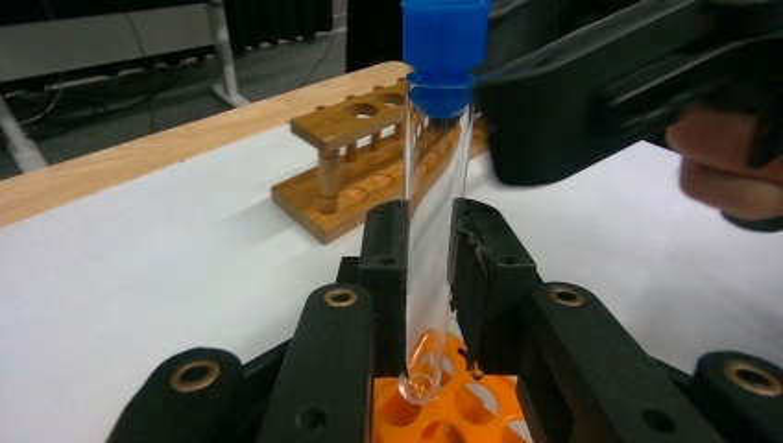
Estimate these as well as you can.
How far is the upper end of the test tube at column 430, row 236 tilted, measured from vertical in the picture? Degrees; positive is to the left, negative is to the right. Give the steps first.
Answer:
Ends: upper column 439, row 73; lower column 420, row 402
Result: -3
